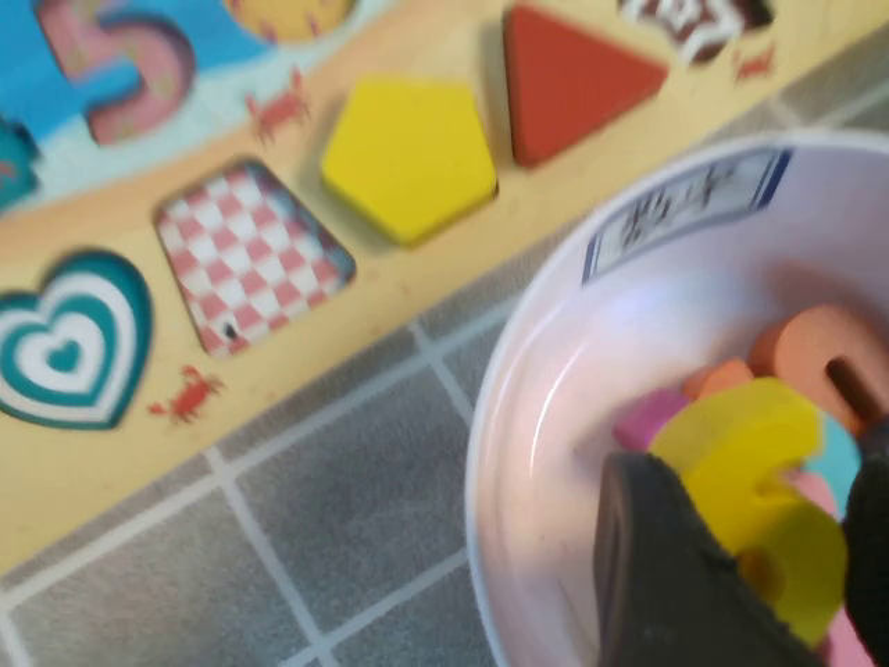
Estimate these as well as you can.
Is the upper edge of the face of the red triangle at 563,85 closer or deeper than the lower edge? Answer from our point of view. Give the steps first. Normal (right, down, forward): (0.06, -0.19, -0.98)
Result: Deeper
